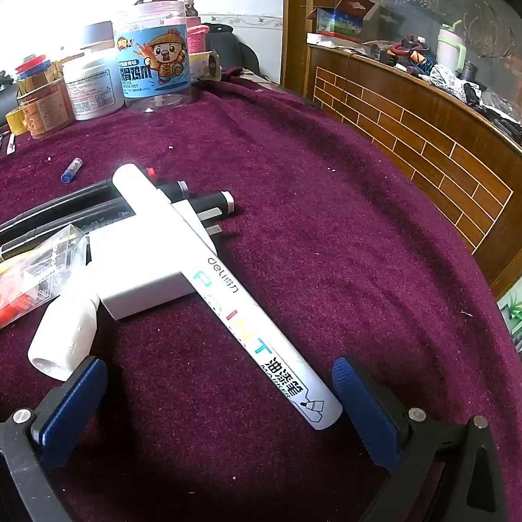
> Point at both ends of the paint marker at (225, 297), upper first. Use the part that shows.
(118, 168) and (332, 423)
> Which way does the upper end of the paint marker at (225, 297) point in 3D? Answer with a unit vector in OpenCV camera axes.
x=-0.66, y=-0.74, z=0.14
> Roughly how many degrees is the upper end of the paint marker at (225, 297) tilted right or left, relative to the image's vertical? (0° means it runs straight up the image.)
40° left
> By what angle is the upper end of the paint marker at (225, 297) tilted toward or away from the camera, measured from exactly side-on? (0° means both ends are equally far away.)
11° away
